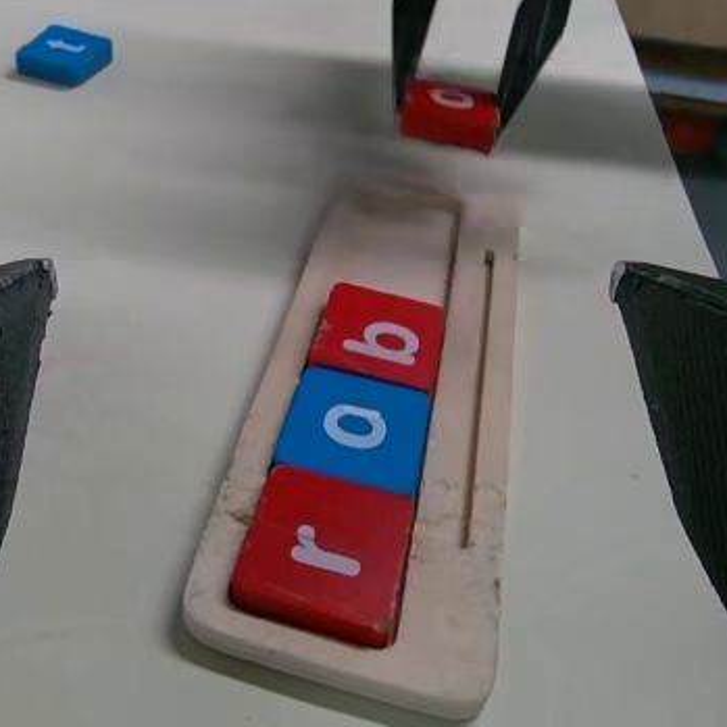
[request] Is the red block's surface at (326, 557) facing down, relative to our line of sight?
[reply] no
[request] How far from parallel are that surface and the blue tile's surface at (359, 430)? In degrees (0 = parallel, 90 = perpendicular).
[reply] 1°
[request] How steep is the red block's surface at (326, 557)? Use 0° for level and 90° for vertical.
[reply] 1°
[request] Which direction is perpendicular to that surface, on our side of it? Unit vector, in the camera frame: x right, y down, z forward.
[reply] (0.15, -0.70, -0.70)
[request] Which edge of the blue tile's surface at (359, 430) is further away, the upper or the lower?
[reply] the upper edge
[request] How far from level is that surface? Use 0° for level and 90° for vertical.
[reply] 1°
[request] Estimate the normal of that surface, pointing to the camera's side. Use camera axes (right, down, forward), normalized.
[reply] (0.15, -0.71, -0.69)
